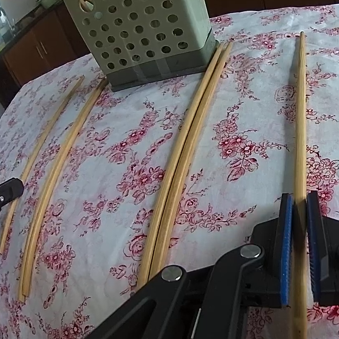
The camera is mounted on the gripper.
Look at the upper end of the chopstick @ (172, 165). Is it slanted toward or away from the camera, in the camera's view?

Away

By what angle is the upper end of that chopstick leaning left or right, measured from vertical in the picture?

18 degrees right

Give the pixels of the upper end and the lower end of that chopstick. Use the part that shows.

(222, 44) and (141, 290)

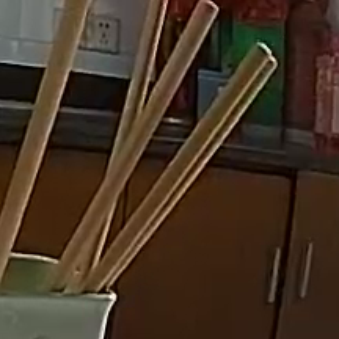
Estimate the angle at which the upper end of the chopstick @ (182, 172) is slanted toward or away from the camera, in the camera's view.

8 degrees toward

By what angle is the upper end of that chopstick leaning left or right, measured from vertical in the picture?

36 degrees right

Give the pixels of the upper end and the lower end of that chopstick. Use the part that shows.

(268, 49) and (91, 293)

